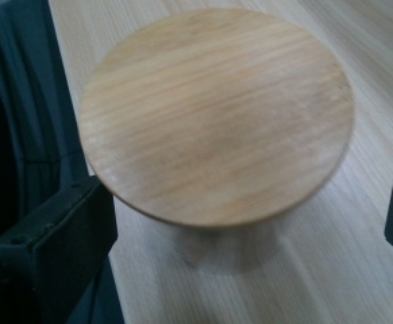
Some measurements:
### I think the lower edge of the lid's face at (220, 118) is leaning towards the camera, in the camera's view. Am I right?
Yes.

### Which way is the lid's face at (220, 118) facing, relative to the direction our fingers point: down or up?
Up.

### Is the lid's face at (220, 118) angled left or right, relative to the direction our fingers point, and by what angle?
5° left.

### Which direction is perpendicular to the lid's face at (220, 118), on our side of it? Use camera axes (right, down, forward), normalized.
(-0.13, -0.45, -0.88)

